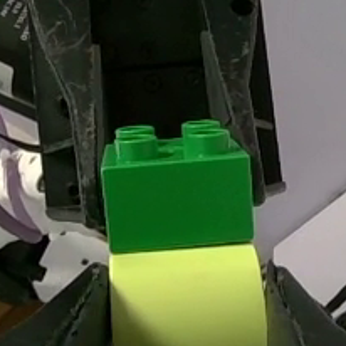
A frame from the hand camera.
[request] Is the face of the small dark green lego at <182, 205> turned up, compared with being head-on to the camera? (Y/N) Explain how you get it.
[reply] Normal (right, down, forward): [-0.05, 0.10, -0.99]
Result: N
